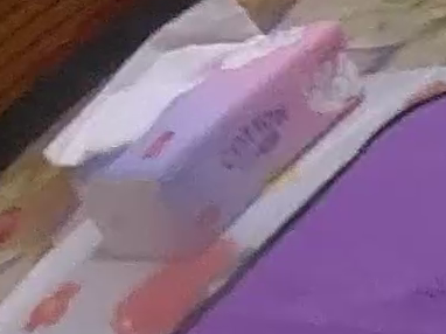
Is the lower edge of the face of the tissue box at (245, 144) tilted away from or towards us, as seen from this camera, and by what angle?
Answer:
1 deg towards
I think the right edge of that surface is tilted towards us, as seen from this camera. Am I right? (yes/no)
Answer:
no
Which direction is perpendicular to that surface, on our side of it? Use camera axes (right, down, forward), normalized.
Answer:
[0.63, 0.00, -0.78]
